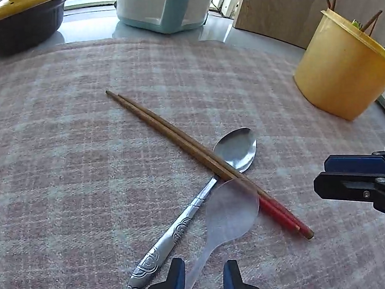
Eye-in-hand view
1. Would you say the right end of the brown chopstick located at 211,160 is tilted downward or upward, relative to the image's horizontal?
Downward
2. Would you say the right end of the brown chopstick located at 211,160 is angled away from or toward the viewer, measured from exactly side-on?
Toward the viewer
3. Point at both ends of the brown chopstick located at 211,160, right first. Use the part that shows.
311,238 and 106,90
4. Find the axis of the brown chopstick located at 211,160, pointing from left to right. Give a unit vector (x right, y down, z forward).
x=0.78, y=0.55, z=-0.29
